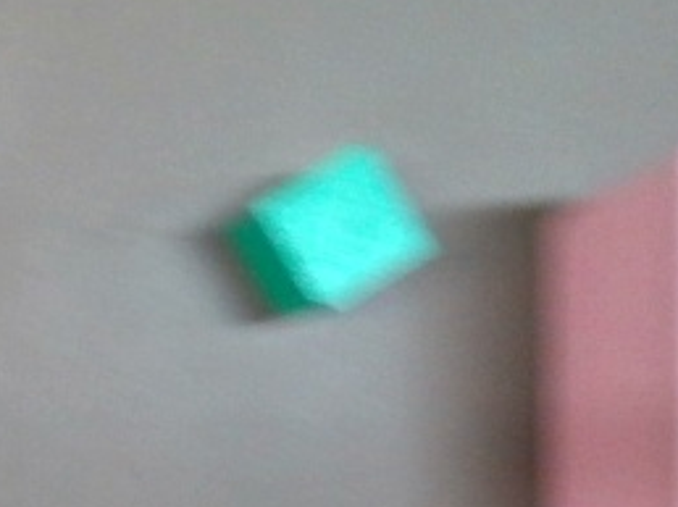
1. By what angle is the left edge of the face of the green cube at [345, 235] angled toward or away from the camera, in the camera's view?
toward the camera by 22 degrees
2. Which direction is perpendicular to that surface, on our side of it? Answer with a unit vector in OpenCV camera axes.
(0.36, -0.18, -0.92)
